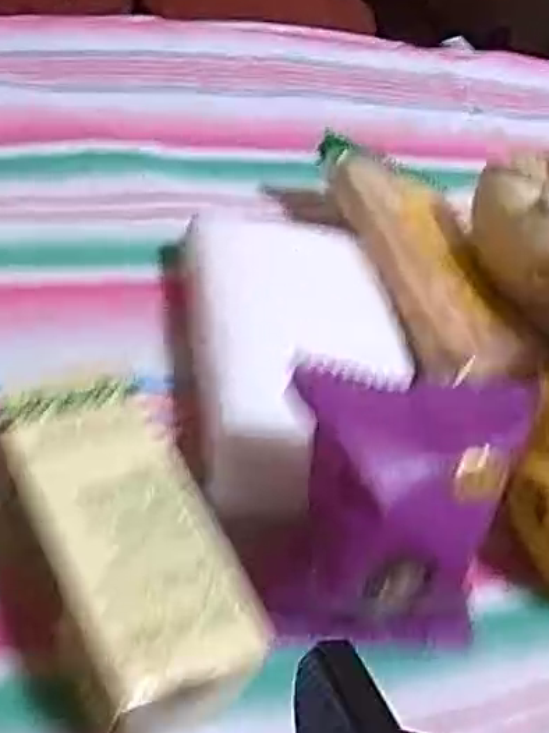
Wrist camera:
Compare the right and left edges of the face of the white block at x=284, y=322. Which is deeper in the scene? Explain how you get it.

Normal (right, down, forward): (0.29, -0.67, -0.69)
Result: the right edge

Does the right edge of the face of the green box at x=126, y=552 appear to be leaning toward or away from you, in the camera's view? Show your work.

Normal (right, down, forward): (0.30, -0.66, -0.69)
Result: away from me

